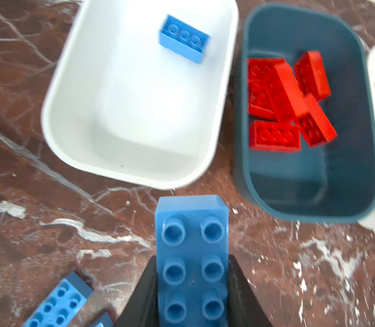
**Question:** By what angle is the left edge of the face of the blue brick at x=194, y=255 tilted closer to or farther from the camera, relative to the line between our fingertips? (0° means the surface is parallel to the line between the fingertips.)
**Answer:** Closer to the camera by 3 deg

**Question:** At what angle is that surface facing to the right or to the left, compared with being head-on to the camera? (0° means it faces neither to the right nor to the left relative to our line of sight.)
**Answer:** To the right by 5 deg

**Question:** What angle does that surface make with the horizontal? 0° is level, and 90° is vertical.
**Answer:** 13 deg

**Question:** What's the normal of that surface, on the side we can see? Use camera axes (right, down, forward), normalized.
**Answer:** [0.04, 0.06, -1.00]

